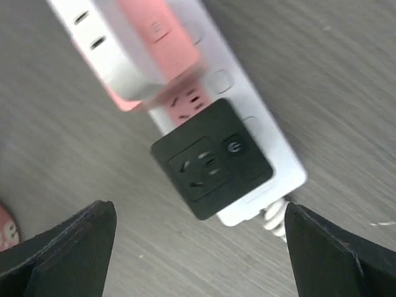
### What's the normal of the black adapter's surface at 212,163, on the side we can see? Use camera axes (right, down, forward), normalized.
(-0.09, 0.12, -0.99)

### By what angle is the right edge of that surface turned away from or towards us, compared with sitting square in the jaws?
4° towards us

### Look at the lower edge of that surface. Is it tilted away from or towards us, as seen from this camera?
Away from us

